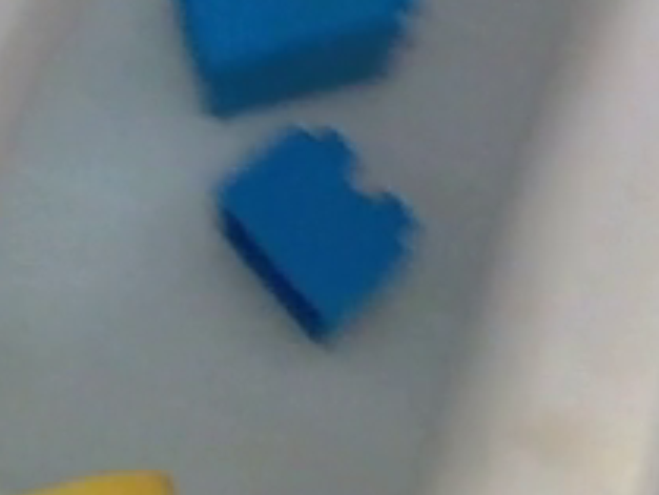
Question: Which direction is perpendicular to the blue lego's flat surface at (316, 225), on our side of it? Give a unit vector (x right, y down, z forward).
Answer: [0.03, -0.19, -0.98]

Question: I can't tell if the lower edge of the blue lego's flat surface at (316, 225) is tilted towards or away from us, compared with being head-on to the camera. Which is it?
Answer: towards

